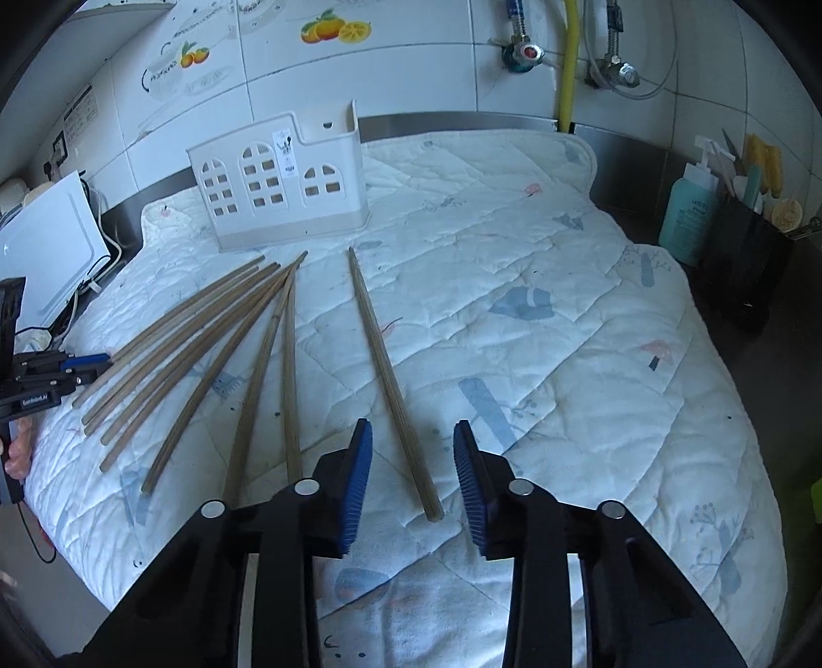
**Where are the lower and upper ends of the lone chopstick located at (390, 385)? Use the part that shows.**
(437, 521) and (348, 248)

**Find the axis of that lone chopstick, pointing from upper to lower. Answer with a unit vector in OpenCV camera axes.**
[0.28, 0.64, -0.72]

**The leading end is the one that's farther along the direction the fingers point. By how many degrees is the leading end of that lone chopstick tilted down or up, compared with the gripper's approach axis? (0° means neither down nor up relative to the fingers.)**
up by 29°

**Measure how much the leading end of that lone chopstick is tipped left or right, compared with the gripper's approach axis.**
left by 19°

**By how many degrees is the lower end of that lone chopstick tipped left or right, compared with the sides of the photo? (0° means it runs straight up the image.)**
right by 18°

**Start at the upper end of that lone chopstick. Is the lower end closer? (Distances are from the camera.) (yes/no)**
yes

